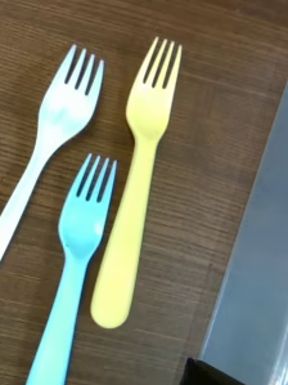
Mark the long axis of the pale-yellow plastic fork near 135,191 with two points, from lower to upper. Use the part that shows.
107,328 and 165,39
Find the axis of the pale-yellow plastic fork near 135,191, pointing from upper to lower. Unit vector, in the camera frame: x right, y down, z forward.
x=-0.17, y=0.96, z=-0.20
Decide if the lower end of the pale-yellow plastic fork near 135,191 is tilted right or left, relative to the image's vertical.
Left.
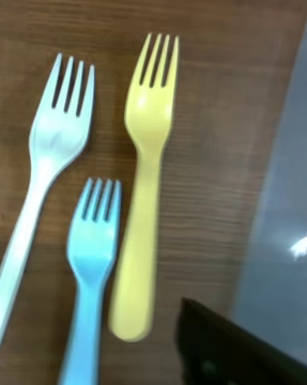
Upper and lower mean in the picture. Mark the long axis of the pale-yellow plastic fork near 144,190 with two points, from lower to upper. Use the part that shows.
130,341 and 157,34
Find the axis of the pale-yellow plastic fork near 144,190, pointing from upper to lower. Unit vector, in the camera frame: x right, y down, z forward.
x=-0.08, y=0.99, z=0.07
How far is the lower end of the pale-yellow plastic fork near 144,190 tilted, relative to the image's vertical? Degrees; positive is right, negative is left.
-5
